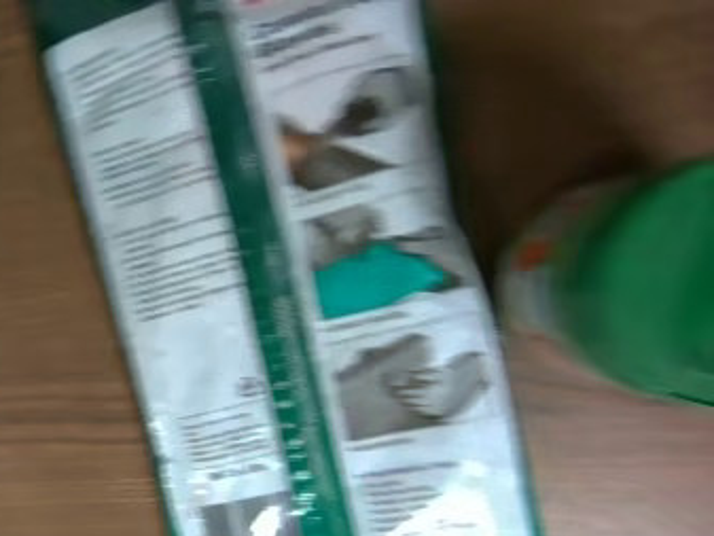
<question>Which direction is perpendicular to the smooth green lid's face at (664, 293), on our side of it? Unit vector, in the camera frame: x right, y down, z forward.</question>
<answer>x=0.04, y=0.10, z=-0.99</answer>
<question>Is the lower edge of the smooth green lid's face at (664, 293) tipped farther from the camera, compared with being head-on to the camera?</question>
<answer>Yes.</answer>
